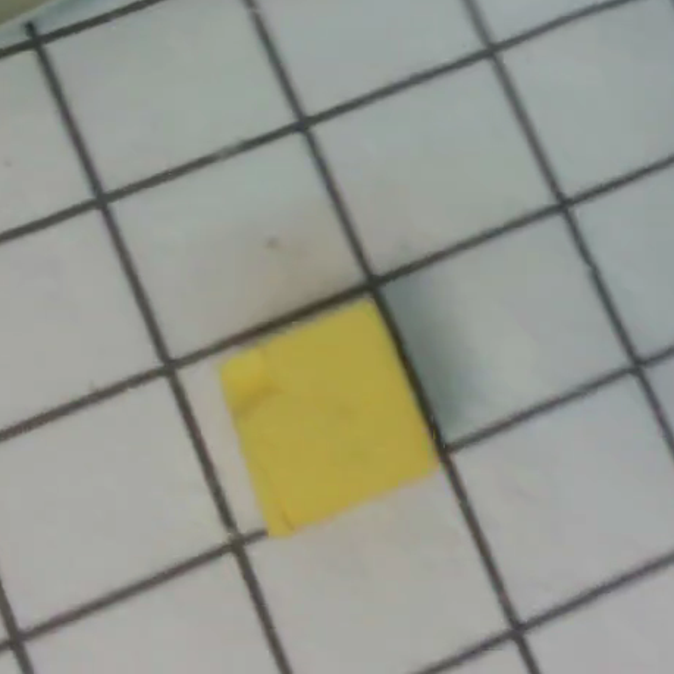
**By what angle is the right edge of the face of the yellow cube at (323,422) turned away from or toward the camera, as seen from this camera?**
toward by 3 degrees

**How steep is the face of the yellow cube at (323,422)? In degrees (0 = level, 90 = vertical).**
2 degrees

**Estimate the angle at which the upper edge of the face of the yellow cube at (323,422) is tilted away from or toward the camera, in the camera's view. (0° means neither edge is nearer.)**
away by 1 degree

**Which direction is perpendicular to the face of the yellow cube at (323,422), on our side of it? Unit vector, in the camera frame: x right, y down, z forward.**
[-0.04, -0.07, -1.00]

